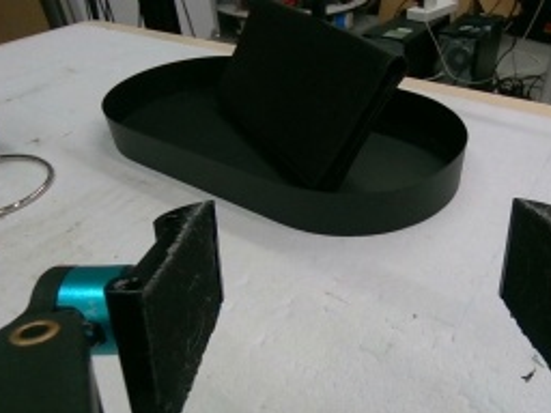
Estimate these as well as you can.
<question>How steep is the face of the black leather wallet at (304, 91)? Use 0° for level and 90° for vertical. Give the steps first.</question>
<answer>Normal (right, down, forward): x=-0.78, y=-0.20, z=-0.60
Up: x=-0.09, y=-0.83, z=-0.56
Result: 55 degrees</answer>
